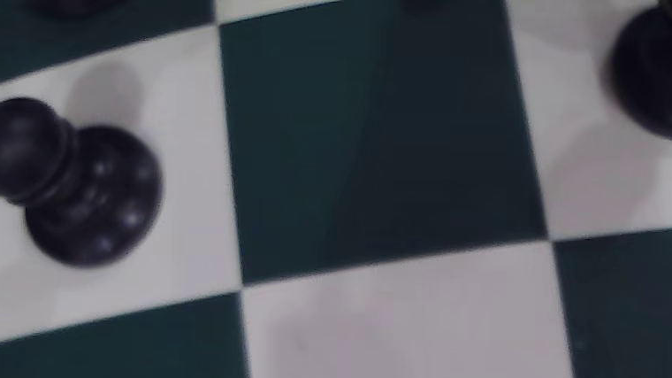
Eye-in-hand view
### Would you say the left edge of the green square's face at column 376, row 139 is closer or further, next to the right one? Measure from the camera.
further

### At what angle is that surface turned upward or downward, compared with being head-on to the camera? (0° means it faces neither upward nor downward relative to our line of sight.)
19° up

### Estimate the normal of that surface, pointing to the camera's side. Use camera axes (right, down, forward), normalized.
[-0.17, -0.27, -0.95]

